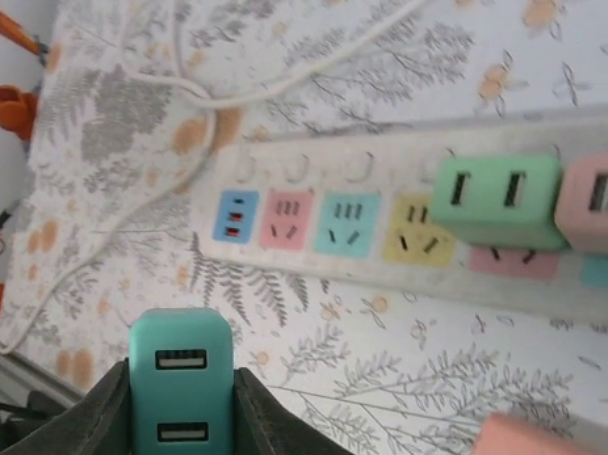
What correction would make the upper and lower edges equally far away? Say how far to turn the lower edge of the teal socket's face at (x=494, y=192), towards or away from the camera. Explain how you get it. Normal (right, down, forward): [-0.57, -0.24, -0.78]
Result: turn it away from the camera by 18°
